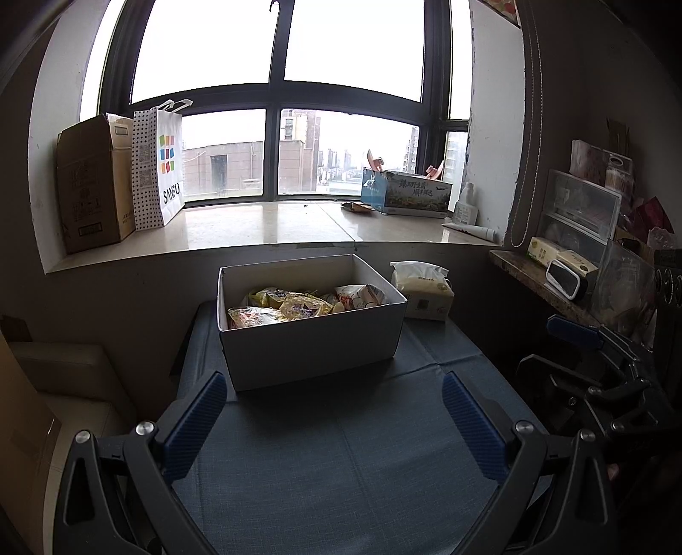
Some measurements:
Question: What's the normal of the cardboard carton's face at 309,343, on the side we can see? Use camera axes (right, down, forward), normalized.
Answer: x=0.39, y=0.42, z=-0.82

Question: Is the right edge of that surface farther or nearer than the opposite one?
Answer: farther

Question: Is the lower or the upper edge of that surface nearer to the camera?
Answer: upper

